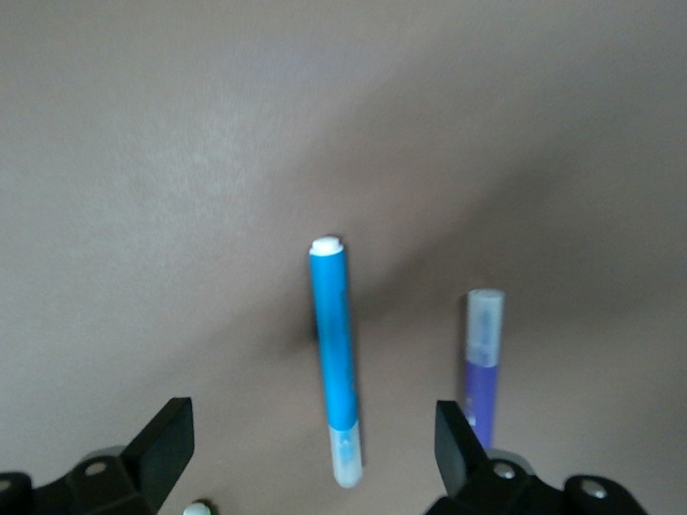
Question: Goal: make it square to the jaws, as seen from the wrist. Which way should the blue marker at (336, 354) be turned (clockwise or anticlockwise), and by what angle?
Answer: turn it 4 degrees clockwise

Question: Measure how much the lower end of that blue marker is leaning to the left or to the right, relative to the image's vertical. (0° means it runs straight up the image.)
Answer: 5 degrees right

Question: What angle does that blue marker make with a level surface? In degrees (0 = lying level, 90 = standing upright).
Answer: 0 degrees

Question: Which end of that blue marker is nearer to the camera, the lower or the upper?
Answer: upper

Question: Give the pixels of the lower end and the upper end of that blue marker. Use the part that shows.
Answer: (348, 487) and (326, 236)

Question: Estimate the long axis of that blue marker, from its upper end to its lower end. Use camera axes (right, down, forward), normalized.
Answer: x=0.08, y=0.97, z=0.23

